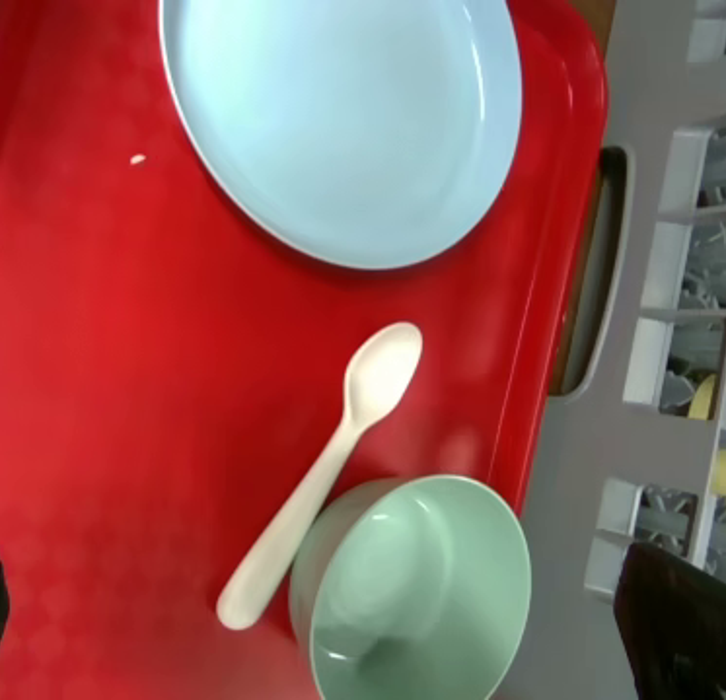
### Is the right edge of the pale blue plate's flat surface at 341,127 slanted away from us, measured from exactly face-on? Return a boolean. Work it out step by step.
Normal (right, down, forward): [0.52, 0.03, -0.85]
Result: true

